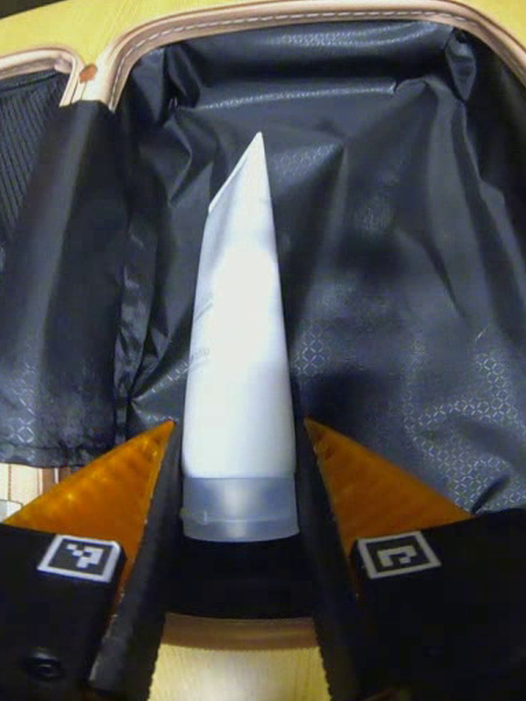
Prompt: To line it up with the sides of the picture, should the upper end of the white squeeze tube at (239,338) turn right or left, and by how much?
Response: 0 degrees.

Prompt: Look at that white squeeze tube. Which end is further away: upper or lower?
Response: Upper.

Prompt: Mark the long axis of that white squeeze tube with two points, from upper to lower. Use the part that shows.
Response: (240,134) and (239,541)

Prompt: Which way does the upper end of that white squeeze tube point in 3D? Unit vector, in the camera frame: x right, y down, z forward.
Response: x=-0.03, y=-0.91, z=0.42

